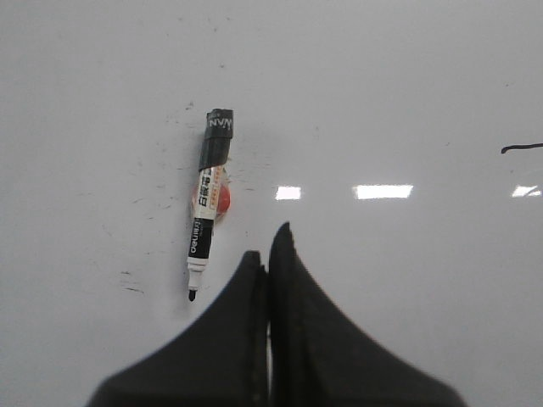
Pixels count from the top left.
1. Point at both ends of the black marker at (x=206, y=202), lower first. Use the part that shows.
(x=189, y=300) and (x=222, y=108)
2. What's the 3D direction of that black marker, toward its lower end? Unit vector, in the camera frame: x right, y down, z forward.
x=-0.16, y=0.99, z=-0.01
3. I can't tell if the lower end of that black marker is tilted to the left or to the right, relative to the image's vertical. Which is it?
Left
